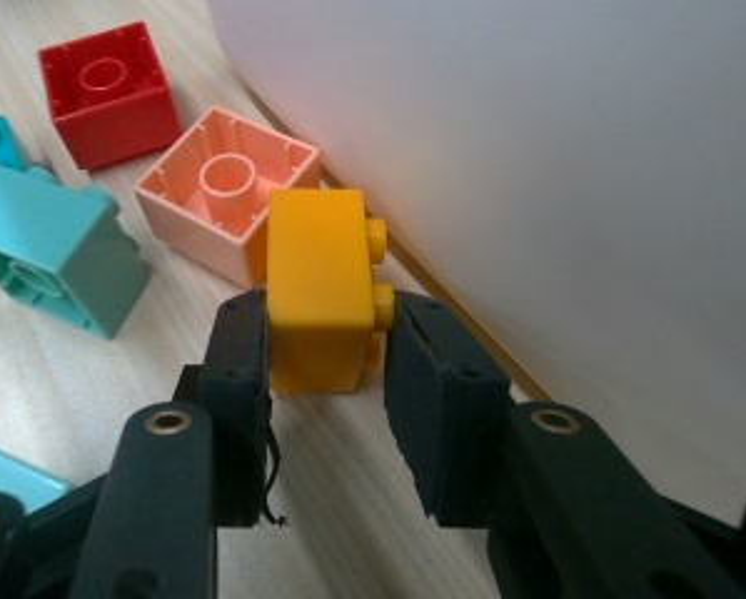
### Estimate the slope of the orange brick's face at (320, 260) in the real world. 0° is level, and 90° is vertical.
2 degrees

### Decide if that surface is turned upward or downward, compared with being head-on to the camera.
up

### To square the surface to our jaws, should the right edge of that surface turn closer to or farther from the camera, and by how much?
turn it farther from the camera by 2 degrees

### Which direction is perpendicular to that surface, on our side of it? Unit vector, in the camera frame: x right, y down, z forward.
x=0.11, y=-0.48, z=-0.87

